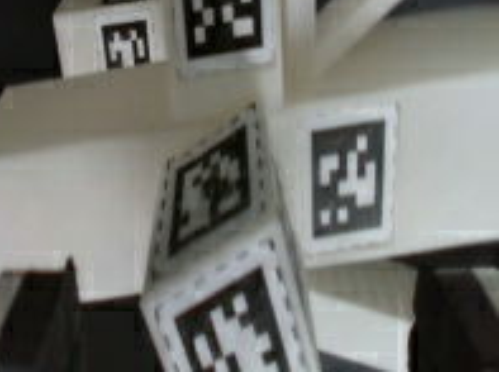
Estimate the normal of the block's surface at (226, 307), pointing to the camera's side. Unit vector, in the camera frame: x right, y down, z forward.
(0.05, 0.54, -0.84)

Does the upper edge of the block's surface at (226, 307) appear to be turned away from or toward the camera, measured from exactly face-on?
Toward the camera

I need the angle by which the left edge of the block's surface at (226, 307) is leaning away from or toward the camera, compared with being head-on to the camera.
0 degrees

